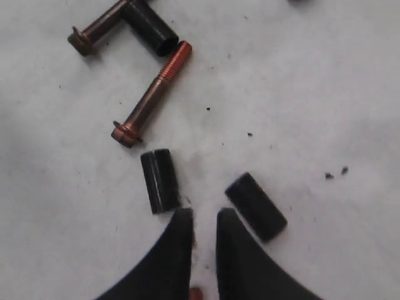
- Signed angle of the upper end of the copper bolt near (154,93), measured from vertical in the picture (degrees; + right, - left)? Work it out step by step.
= Ends: upper (188,43); lower (119,142)
Result: 35
